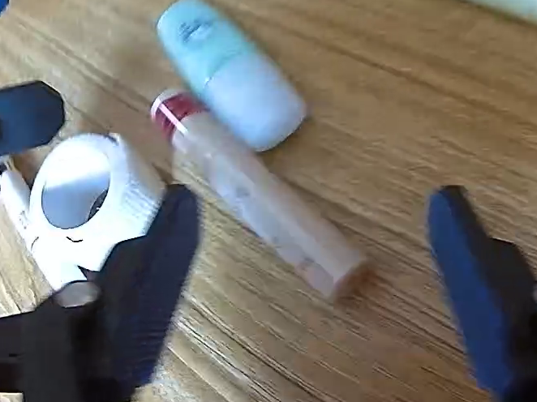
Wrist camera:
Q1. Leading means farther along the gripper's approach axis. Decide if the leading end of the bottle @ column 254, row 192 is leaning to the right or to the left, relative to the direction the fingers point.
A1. Left

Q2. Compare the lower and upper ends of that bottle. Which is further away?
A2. Upper

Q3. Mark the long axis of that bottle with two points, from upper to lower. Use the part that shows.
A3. column 160, row 94 and column 352, row 286

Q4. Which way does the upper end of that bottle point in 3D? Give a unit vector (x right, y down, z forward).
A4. (-0.64, -0.63, 0.44)

